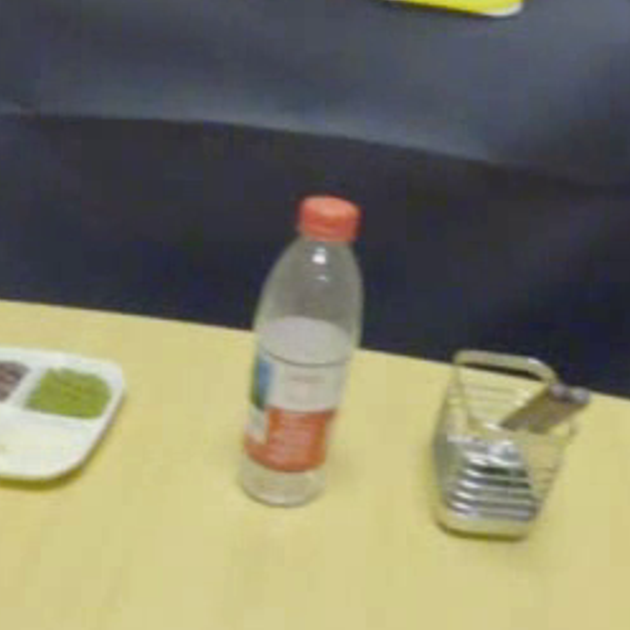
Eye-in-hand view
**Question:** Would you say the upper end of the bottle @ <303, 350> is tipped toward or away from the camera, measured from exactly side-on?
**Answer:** Toward the camera.

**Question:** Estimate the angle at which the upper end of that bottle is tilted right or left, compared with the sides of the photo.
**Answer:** 9 deg right.

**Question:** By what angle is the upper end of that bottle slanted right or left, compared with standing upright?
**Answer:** 1 deg right.

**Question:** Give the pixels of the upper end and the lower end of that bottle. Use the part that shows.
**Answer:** <328, 196> and <279, 506>

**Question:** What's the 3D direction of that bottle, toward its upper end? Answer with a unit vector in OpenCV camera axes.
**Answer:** (0.13, -0.93, -0.34)

